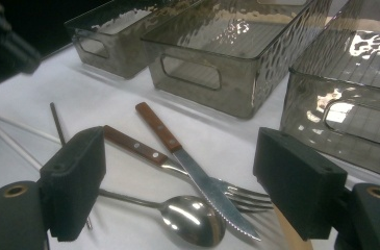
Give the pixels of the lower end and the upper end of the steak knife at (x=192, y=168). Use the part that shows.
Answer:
(x=255, y=244) and (x=138, y=103)
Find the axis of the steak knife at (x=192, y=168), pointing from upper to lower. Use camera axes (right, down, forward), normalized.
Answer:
x=0.56, y=0.55, z=-0.62
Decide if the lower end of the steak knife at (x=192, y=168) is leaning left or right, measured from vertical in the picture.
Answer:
right
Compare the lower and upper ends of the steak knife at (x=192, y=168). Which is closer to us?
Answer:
lower
